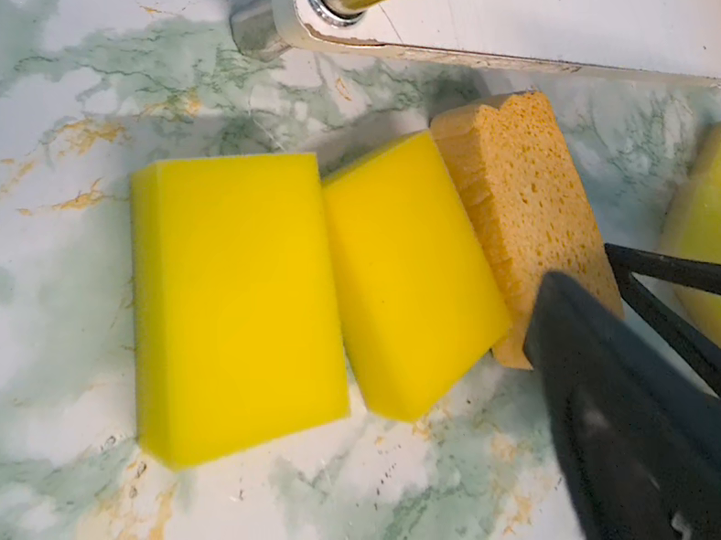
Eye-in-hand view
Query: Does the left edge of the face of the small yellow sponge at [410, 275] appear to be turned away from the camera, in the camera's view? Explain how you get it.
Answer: Normal (right, down, forward): (0.63, -0.03, -0.78)
Result: No.
